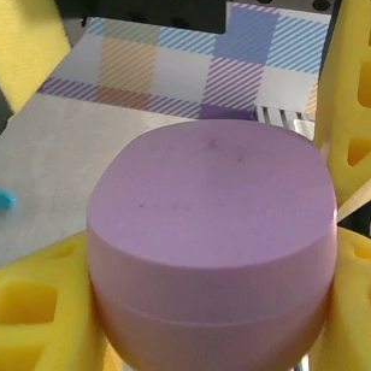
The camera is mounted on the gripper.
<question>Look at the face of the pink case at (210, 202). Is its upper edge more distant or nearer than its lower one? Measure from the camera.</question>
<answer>more distant</answer>
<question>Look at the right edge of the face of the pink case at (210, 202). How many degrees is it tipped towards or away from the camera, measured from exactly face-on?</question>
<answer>0 degrees</answer>
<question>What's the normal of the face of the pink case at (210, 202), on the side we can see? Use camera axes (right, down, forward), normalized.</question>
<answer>x=-0.03, y=-0.82, z=-0.58</answer>
